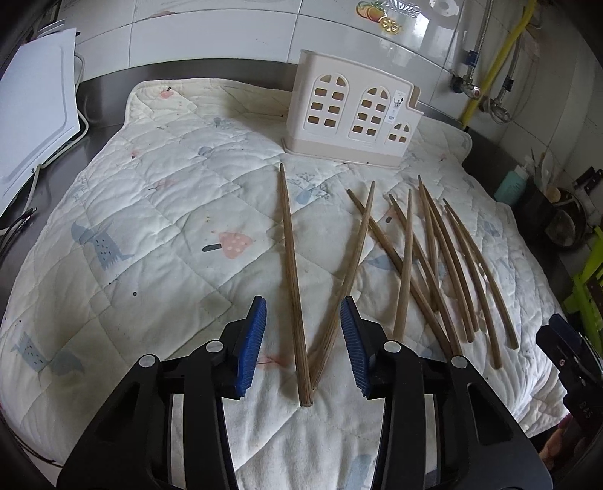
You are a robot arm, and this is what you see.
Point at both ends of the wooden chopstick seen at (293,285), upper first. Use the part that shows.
(282,162) and (307,406)
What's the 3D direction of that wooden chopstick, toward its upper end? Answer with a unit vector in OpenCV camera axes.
[-0.11, -0.76, 0.65]
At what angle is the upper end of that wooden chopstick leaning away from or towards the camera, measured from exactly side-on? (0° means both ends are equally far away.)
Away by 42°
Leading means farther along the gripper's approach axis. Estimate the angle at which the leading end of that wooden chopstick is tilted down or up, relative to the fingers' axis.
Up by 34°
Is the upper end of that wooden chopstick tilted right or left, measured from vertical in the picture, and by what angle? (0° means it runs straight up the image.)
Left by 6°
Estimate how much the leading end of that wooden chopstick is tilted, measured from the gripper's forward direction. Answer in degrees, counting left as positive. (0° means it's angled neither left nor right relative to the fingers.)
8
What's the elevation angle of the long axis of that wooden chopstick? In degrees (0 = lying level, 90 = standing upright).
0°
